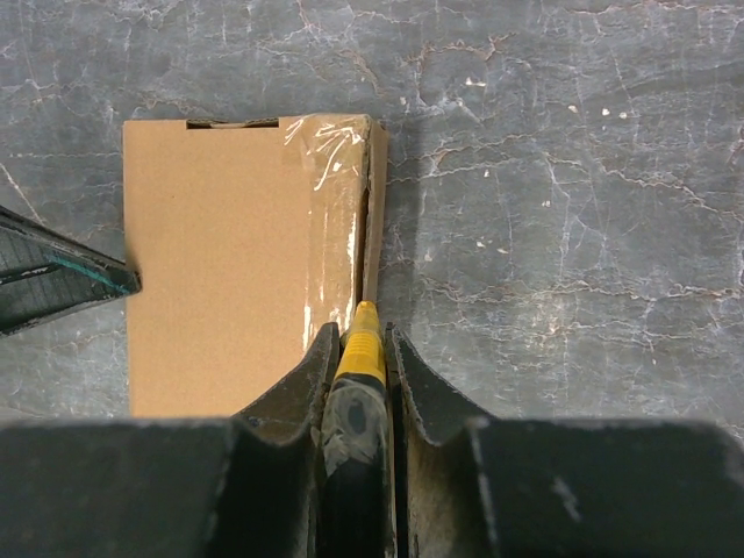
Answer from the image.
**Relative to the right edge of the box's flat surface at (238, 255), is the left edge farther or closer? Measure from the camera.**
Farther

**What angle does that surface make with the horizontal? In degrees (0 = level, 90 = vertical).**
4°

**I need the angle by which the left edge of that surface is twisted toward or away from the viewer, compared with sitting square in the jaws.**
Away by 20°

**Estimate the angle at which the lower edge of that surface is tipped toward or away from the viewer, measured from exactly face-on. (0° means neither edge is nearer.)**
Away by 6°

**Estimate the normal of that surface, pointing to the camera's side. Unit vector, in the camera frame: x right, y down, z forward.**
(-0.33, 0.13, -0.94)

